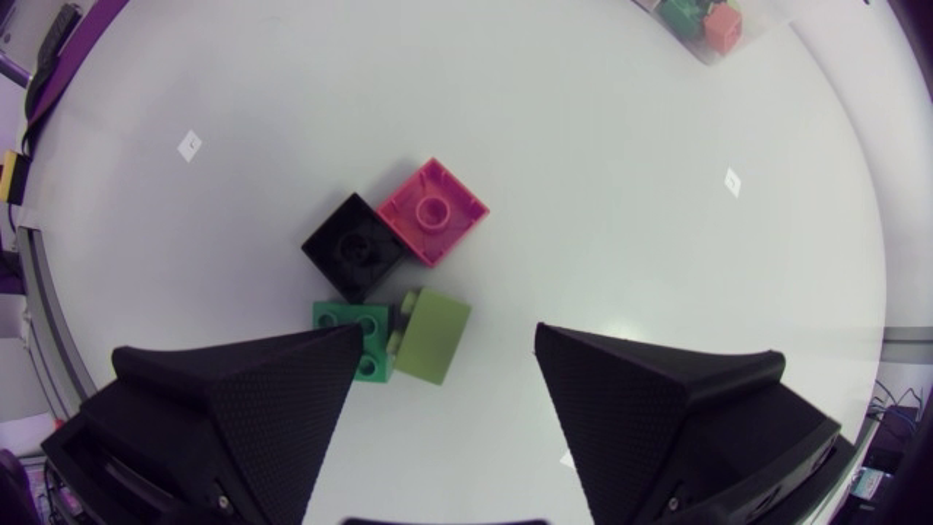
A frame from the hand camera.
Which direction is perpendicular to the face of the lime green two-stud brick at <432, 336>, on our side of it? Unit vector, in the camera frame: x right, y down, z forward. (0.09, -0.06, -0.99)
